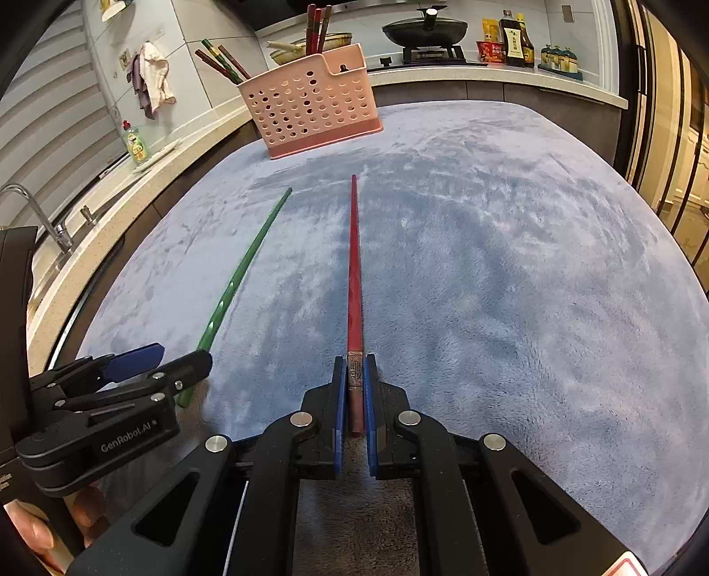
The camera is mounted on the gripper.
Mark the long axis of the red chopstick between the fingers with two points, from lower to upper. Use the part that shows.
(x=355, y=435) and (x=353, y=175)
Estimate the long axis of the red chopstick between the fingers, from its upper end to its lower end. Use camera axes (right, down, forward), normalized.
[0.00, 0.72, -0.69]
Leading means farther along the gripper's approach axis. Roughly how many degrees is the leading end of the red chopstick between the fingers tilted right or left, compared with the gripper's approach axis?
1° left
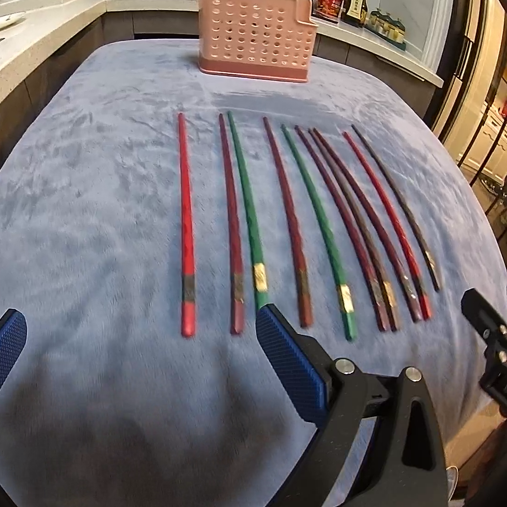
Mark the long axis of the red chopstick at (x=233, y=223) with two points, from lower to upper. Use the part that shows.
(x=237, y=334) and (x=220, y=113)
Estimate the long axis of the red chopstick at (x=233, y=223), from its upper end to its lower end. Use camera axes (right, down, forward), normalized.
[0.09, 0.84, -0.53]
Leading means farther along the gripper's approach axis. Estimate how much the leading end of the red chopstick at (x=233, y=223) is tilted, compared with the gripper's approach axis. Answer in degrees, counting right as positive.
11
